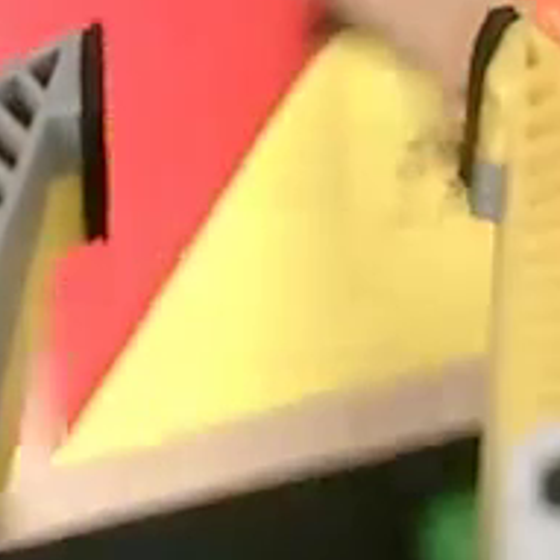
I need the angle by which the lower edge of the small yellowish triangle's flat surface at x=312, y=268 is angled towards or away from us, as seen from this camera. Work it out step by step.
Normal (right, down, forward): (0.20, 0.40, -0.89)
Result: away by 24°
